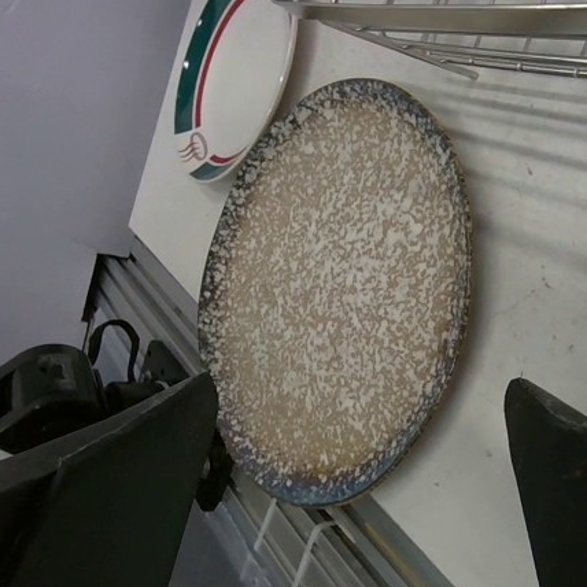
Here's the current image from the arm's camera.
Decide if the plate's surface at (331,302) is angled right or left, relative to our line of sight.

left

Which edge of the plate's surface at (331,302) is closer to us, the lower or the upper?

the lower edge

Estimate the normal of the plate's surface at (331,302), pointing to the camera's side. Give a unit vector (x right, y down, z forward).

x=-0.81, y=-0.14, z=-0.57

